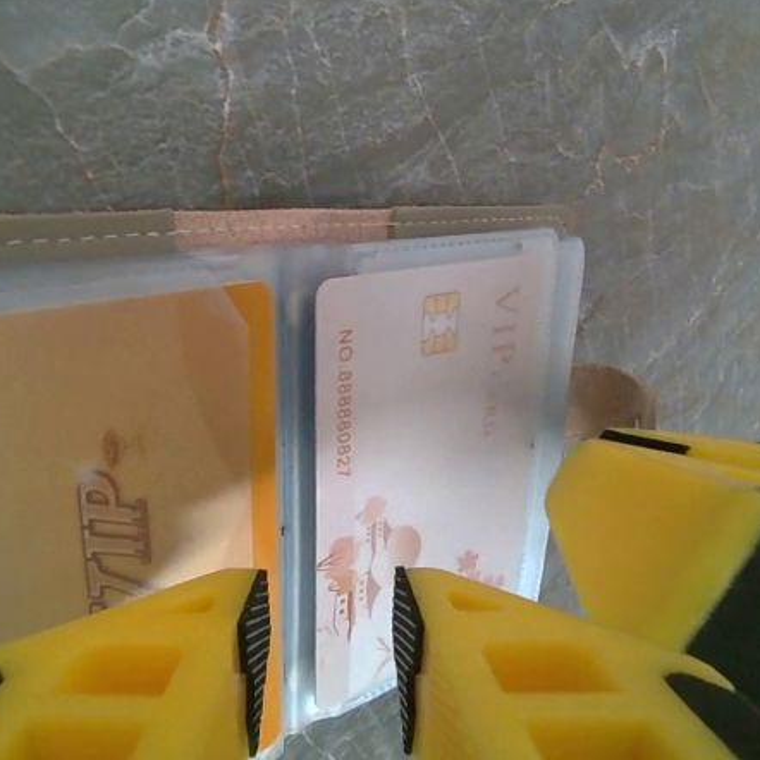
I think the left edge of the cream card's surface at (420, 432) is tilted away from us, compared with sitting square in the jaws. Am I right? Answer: no
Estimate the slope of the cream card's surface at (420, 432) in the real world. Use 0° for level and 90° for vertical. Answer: 6 deg
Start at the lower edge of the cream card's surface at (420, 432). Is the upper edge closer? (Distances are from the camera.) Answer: yes
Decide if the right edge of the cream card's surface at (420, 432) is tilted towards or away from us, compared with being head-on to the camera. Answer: away from us
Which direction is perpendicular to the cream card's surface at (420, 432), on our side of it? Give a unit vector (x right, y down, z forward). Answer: (0.61, 0.30, -0.73)
